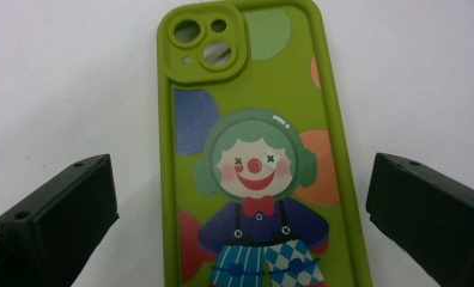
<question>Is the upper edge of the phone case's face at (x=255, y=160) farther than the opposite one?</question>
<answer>Yes.</answer>
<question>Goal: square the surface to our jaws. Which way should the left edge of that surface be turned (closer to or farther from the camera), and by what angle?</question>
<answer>Turn it 4° closer to the camera.</answer>
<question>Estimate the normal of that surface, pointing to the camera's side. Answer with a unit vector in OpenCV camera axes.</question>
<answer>(-0.01, -0.22, -0.98)</answer>
